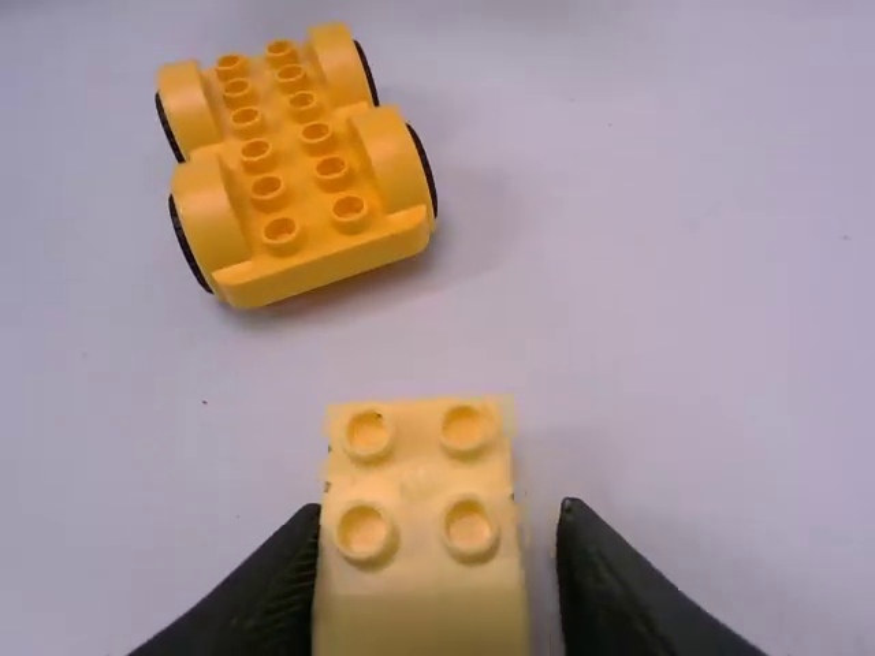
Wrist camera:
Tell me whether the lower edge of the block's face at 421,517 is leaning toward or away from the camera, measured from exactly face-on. toward the camera
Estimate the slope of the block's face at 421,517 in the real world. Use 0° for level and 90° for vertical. 4 degrees
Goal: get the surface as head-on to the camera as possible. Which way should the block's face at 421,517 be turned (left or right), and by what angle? turn it 3 degrees right
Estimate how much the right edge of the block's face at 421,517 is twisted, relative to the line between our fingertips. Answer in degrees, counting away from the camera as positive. 0
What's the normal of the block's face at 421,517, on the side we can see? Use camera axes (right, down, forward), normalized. [-0.02, -0.55, -0.84]
